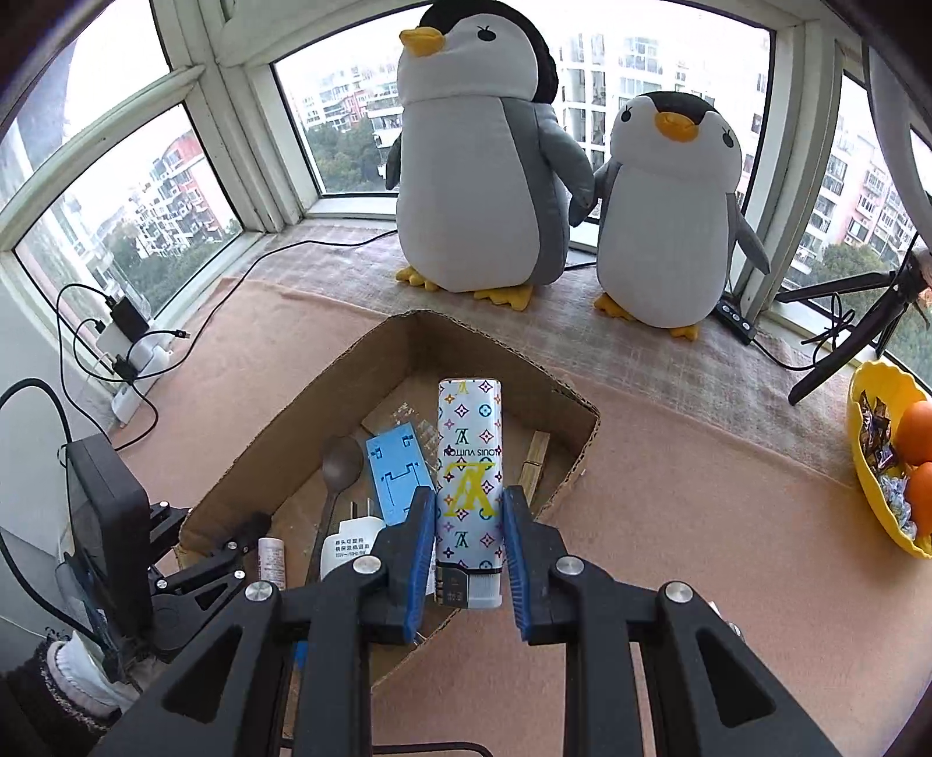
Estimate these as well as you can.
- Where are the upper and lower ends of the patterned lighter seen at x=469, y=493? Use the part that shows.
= x=473, y=378 and x=465, y=607
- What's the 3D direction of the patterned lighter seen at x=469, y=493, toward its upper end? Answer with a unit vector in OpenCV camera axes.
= [0.04, -0.91, 0.41]
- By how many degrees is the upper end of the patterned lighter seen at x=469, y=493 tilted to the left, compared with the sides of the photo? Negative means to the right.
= -2
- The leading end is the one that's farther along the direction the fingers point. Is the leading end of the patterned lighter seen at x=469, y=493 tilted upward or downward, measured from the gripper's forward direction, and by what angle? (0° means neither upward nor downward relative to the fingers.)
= upward by 55°
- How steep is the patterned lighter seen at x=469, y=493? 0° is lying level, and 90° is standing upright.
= 12°
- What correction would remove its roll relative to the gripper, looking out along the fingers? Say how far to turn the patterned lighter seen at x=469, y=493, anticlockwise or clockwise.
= turn it anticlockwise by 2°
